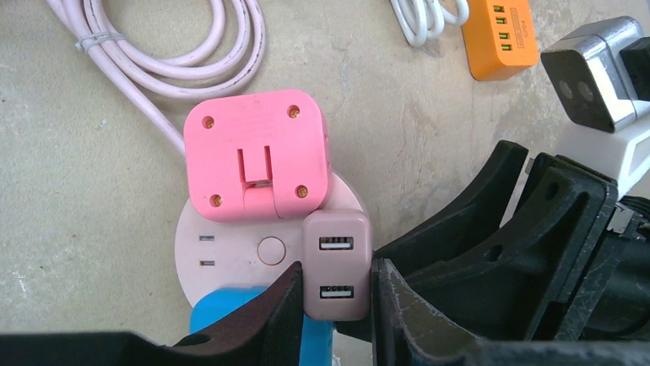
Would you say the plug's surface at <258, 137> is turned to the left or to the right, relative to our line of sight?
Left.
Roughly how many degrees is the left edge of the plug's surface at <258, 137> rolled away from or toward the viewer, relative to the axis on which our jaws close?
3° away.
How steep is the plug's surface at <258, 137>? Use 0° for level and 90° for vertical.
28°.
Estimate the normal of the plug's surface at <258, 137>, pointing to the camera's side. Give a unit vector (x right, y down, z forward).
x=-0.15, y=-0.06, z=-0.99
